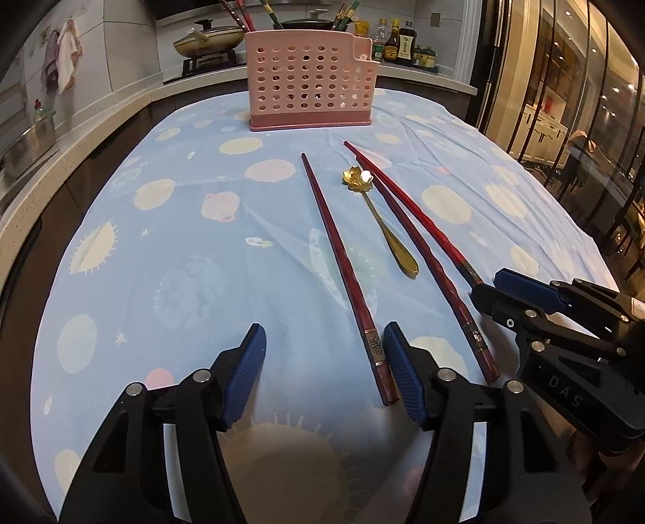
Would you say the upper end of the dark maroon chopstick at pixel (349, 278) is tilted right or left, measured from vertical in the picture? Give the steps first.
Ends: upper (302, 153); lower (392, 404)
Result: left

